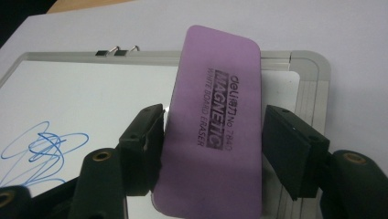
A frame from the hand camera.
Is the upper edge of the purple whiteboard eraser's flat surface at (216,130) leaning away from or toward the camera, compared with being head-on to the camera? away
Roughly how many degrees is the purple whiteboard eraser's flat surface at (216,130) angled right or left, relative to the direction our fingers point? right by 7 degrees
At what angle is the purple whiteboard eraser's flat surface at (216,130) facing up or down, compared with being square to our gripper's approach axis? up by 40 degrees
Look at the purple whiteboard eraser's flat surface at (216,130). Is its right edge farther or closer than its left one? farther
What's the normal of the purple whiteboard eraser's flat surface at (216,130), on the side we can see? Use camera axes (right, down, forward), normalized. (0.10, -0.39, -0.92)
